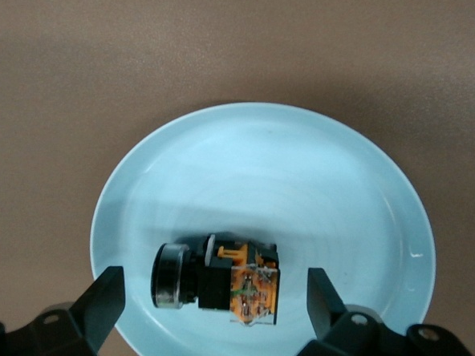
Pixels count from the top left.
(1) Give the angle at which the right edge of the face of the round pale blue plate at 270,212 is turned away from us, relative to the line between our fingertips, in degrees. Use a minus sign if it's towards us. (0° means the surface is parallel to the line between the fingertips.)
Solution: -8
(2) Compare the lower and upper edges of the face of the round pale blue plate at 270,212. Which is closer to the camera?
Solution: The upper edge.
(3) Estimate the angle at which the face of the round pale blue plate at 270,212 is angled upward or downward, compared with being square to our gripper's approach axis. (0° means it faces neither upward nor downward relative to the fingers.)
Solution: 11 degrees downward.
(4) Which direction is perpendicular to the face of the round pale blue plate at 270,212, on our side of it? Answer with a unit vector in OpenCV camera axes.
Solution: [-0.12, 0.31, -0.94]
